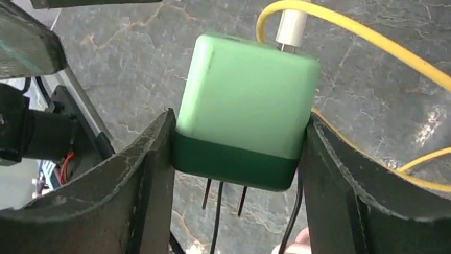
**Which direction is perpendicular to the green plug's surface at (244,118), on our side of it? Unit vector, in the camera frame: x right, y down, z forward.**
(-0.02, 0.28, -0.96)

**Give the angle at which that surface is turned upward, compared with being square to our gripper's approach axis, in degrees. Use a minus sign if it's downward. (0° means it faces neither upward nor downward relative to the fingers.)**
42

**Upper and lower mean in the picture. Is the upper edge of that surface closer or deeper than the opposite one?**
closer

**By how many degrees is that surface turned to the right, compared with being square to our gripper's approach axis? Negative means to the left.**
2

